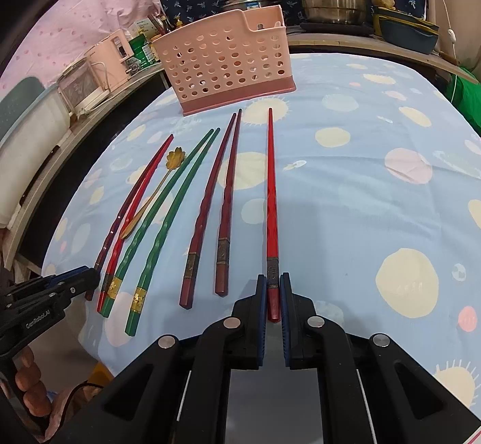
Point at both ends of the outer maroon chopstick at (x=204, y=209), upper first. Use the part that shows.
(x=235, y=113) and (x=185, y=308)
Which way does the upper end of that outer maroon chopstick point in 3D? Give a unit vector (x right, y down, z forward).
[0.11, -0.84, 0.54]
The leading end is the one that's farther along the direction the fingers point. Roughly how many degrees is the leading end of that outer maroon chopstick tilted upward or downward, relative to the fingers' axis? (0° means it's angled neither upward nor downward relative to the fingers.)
up by 44 degrees
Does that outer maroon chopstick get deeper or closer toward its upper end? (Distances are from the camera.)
deeper
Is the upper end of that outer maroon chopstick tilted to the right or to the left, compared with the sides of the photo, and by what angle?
right by 14 degrees
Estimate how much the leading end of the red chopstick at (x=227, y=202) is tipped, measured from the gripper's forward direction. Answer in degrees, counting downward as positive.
-43
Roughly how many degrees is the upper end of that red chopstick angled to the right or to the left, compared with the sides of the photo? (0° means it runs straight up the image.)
right by 6 degrees
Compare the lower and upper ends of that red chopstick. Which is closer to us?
lower
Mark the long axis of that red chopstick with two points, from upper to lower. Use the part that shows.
(x=240, y=109) and (x=221, y=296)
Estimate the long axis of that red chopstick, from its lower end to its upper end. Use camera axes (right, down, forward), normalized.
[0.03, -0.83, 0.56]
